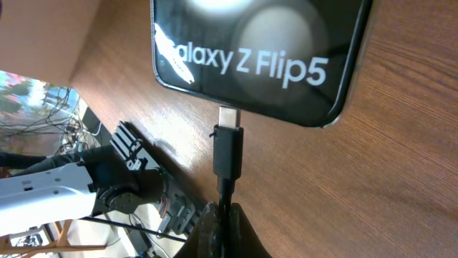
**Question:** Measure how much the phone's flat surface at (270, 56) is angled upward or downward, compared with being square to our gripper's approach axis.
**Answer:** Up by 11 deg

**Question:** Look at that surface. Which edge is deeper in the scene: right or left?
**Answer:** Left

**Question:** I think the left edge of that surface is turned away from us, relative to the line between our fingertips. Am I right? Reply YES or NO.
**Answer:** YES

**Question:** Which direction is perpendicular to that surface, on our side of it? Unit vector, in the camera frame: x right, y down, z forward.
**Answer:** (-0.48, 0.21, -0.85)

